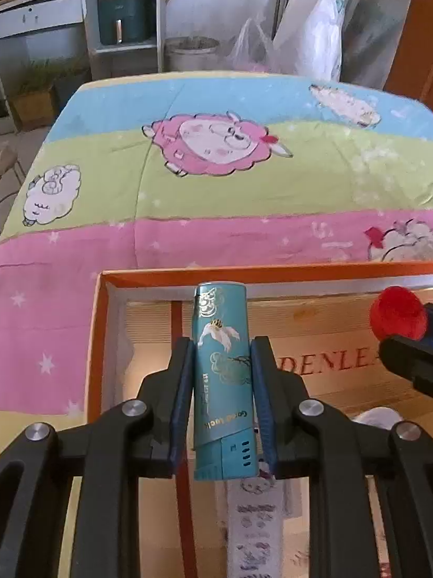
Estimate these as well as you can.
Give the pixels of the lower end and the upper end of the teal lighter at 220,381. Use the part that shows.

225,479 and 216,282

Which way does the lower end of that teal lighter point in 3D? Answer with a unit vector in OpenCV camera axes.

[0.03, 0.83, -0.56]

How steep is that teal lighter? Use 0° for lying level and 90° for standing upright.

3°.

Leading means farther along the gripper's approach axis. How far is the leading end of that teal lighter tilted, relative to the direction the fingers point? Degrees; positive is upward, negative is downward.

36

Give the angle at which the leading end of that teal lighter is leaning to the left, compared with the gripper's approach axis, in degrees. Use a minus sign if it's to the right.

3

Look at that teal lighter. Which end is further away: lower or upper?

The upper end.

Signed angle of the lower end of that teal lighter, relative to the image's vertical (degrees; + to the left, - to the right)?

-3

